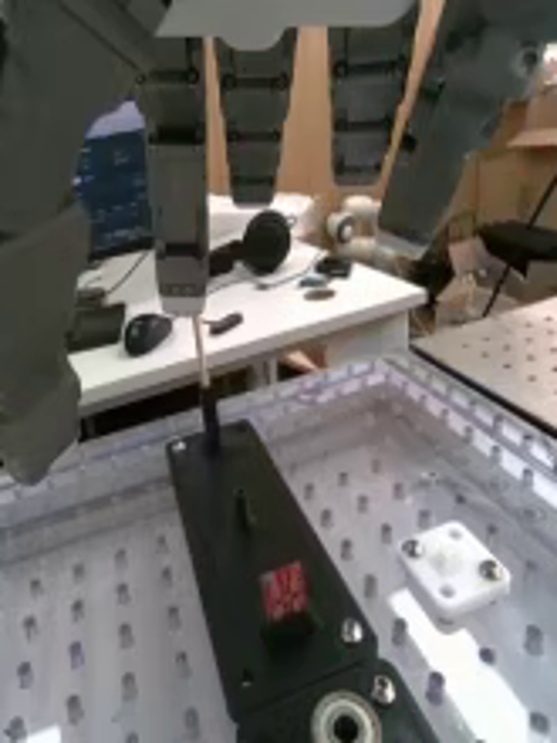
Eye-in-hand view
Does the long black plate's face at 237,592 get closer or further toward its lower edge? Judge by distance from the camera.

closer

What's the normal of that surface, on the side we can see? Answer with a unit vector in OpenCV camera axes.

(-0.09, -0.92, -0.38)

